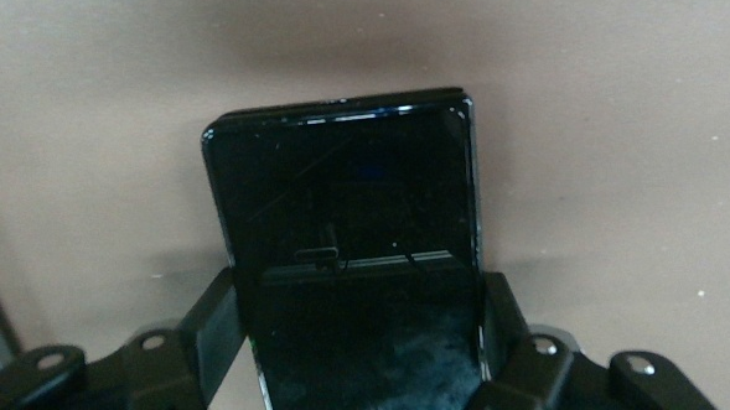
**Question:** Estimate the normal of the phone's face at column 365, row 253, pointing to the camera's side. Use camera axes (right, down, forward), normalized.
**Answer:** [-0.04, 0.43, -0.90]

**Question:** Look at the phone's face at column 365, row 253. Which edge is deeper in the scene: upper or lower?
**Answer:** the lower edge

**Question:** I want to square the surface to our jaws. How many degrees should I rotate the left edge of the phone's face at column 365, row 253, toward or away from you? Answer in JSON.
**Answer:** {"turn": "away", "degrees": 1}

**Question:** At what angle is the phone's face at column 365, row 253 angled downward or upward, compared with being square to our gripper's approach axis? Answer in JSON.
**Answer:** {"direction": "down", "degrees": 8}

